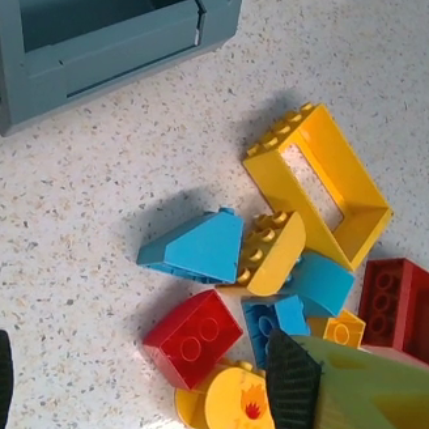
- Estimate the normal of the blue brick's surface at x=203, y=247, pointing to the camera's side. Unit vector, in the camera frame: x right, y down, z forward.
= [0.58, -0.14, -0.81]
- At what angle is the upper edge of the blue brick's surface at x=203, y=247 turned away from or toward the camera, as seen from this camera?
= Away by 6 deg.
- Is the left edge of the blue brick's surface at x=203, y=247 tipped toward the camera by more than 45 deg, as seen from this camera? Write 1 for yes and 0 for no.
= 0
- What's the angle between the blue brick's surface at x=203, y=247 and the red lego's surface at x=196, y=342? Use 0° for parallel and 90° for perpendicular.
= 4 deg.
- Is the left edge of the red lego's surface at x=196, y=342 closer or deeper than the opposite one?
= Closer.
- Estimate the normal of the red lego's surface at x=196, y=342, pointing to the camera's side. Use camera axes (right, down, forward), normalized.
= [0.53, -0.18, -0.83]
